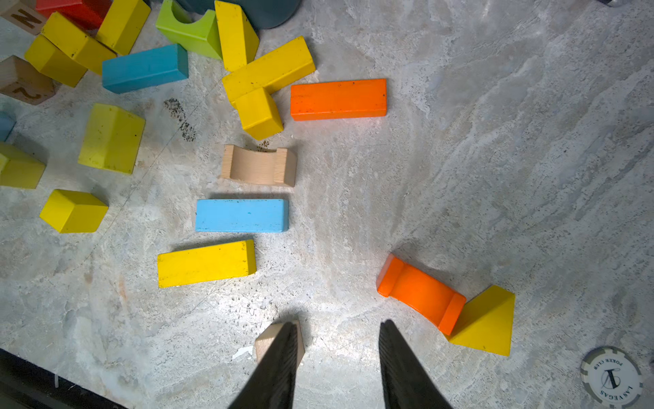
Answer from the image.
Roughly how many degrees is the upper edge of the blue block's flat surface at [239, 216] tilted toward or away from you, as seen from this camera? 2 deg away.
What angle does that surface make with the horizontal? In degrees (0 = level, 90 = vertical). 1 deg.
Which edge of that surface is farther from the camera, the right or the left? Left.
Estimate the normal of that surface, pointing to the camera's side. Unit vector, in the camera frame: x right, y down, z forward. (-0.12, -0.07, -0.99)
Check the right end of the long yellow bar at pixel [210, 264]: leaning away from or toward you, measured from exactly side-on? Toward.
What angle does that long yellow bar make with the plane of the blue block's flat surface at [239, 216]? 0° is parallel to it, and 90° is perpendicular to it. 0 deg.
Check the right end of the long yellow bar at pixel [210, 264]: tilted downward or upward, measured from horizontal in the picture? Up.
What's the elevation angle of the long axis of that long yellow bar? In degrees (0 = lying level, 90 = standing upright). 0 deg.
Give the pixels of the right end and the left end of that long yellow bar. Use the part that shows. [255, 256] and [158, 273]
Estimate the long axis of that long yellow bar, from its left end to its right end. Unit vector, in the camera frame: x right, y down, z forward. (0.98, -0.18, -0.10)
